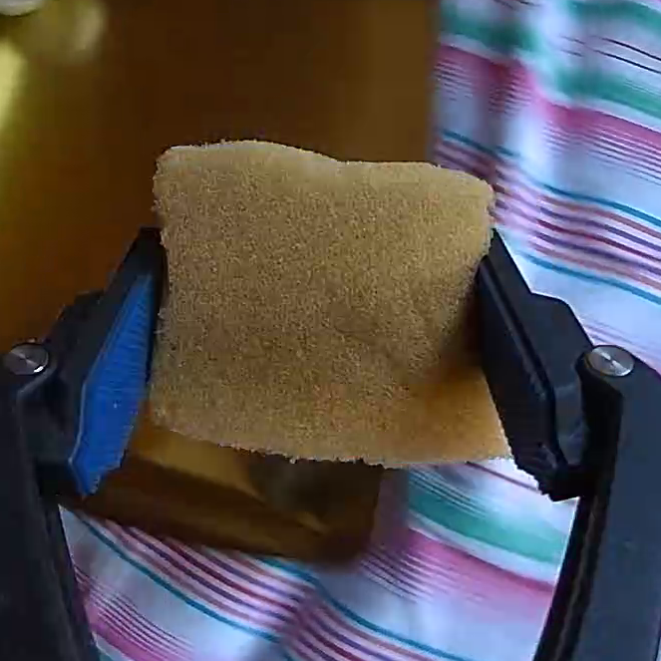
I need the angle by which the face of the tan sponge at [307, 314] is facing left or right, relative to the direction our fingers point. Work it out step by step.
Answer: Normal (right, down, forward): [-0.01, 0.13, -0.99]
Fingers: [-0.02, -0.62, 0.78]
Result: Left by 2 deg.
